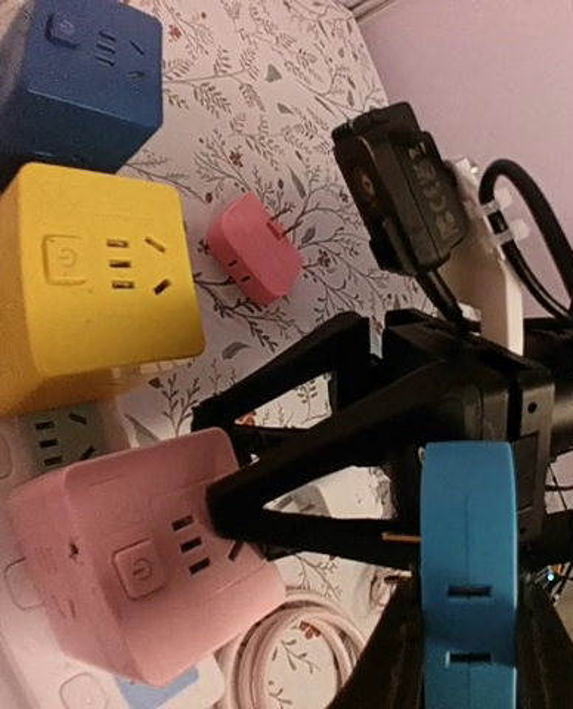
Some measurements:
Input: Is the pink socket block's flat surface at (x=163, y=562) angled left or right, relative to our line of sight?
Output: Right.
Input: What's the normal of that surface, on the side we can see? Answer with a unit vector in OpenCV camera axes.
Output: x=0.71, y=-0.32, z=-0.63
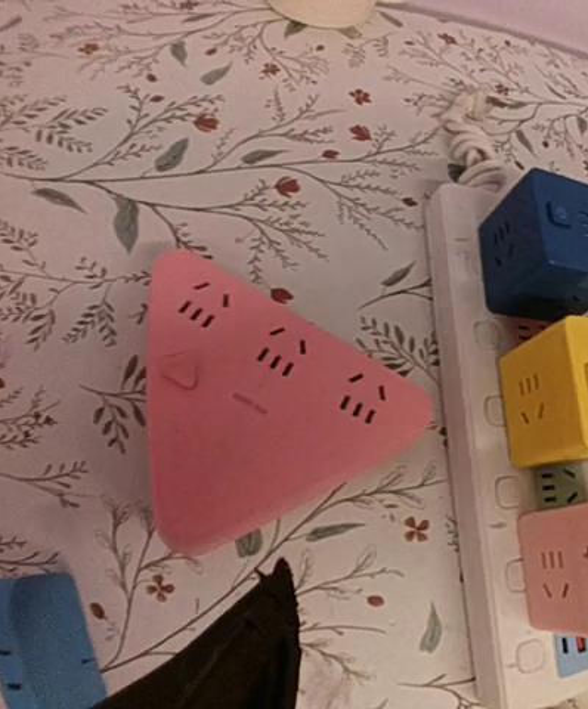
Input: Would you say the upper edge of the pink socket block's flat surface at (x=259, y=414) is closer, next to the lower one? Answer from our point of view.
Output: No.
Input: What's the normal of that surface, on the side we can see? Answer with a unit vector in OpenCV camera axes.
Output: x=0.23, y=-0.49, z=-0.84
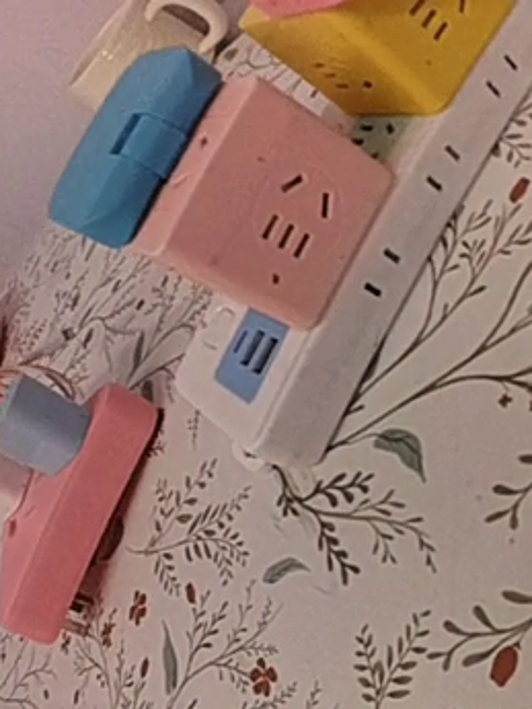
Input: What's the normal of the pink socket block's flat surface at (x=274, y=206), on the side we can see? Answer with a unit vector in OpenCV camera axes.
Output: x=0.46, y=0.24, z=-0.86
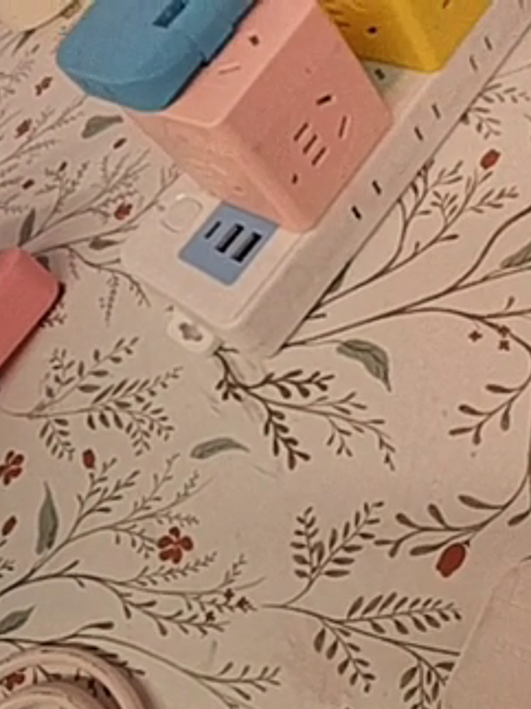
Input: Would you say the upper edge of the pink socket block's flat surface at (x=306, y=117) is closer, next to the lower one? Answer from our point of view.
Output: Yes.
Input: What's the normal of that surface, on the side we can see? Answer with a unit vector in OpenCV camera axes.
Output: x=0.65, y=0.41, z=-0.64
